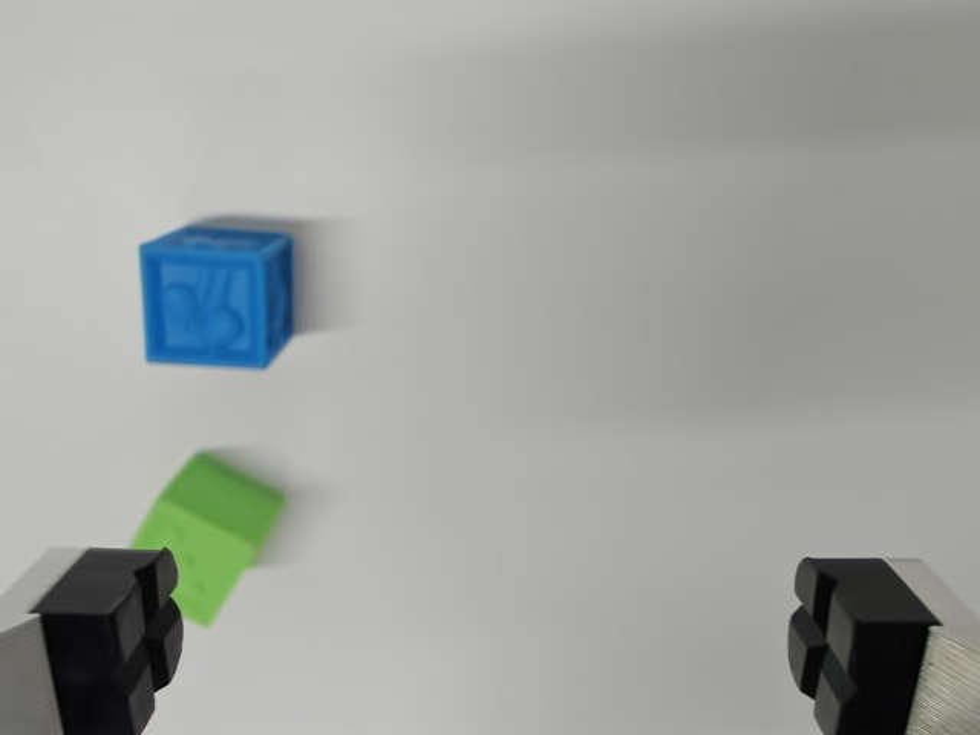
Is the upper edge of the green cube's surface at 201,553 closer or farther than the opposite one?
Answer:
Closer
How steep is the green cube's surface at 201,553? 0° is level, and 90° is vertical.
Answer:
4°
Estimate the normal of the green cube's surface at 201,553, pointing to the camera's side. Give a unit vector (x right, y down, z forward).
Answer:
(0.06, 0.29, -0.96)
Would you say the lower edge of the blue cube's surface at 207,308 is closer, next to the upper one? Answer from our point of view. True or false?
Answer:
False
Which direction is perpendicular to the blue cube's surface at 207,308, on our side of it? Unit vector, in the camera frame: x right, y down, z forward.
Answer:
(0.01, 0.32, -0.95)
